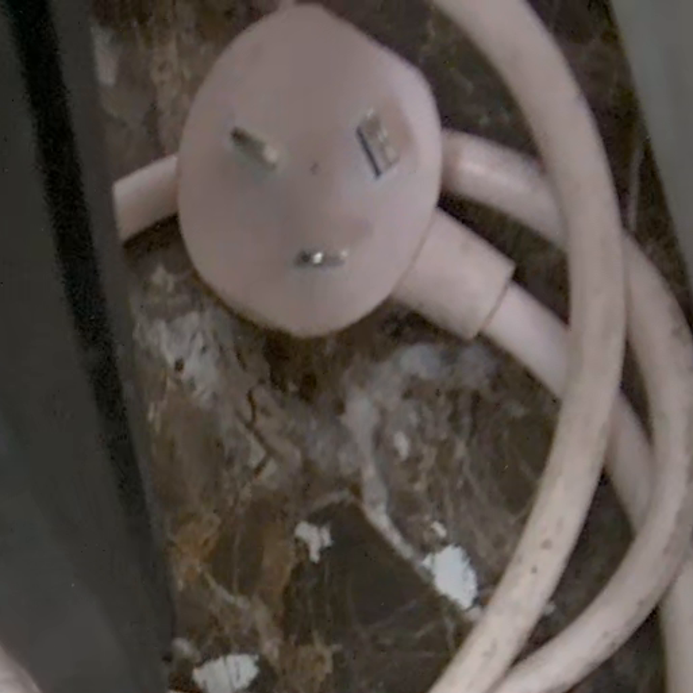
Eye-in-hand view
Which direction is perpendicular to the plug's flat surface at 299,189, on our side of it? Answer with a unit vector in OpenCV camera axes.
[0.09, -0.07, -0.99]
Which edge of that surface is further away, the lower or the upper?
Upper
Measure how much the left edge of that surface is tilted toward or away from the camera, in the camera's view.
2° toward
